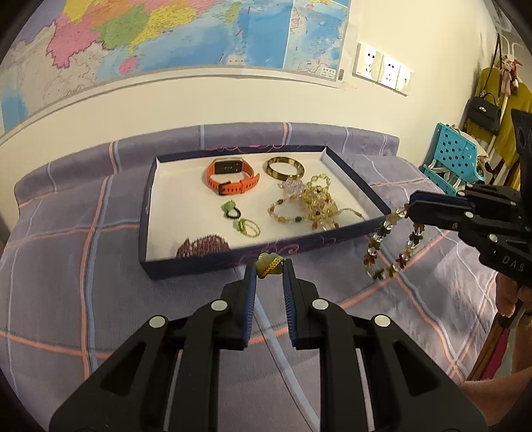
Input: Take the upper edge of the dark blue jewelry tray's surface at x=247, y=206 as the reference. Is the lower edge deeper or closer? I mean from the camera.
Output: Closer.
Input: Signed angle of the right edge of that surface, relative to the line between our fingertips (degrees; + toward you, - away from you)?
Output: -7
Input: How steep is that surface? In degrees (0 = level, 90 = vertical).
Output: 1°.
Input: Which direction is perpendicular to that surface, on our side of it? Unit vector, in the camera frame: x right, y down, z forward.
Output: (0.13, -0.70, -0.70)
